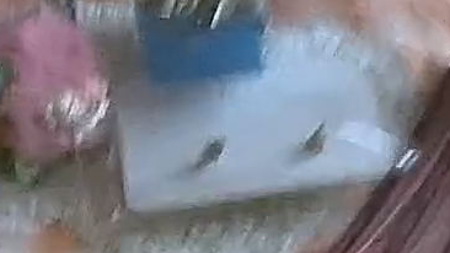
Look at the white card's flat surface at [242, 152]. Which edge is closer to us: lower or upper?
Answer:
the lower edge
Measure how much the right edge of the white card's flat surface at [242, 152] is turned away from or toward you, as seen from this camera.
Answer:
2 degrees toward me
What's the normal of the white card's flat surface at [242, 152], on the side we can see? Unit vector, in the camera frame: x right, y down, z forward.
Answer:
x=-0.05, y=-0.61, z=-0.79
